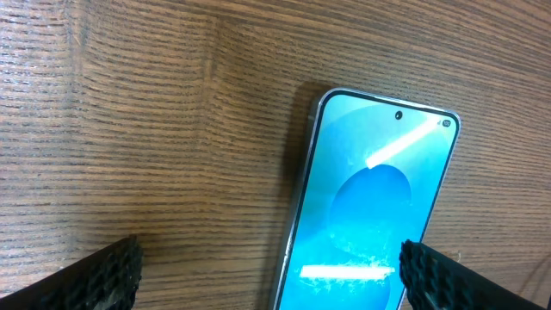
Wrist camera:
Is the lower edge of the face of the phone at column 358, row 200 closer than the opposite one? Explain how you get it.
Normal (right, down, forward): (0.28, 0.27, -0.92)
Result: No.
